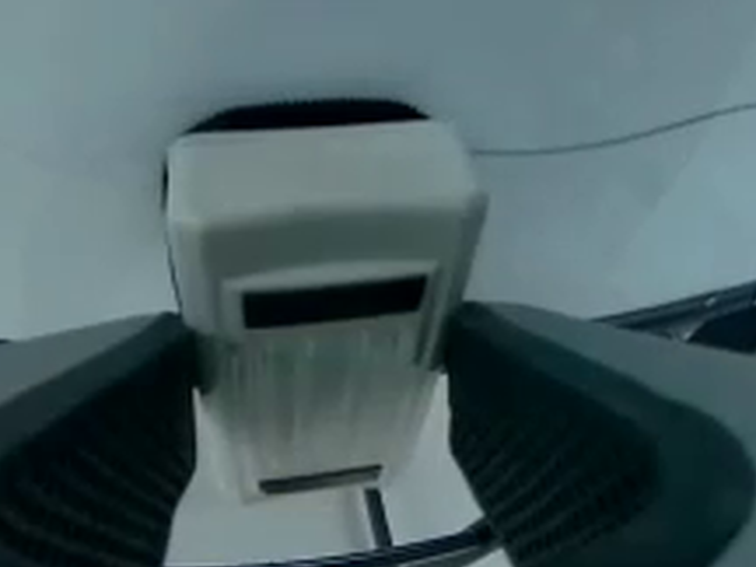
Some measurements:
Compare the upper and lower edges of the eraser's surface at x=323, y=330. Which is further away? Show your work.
Normal (right, down, forward): (0.22, 0.70, -0.68)
Result: The lower edge
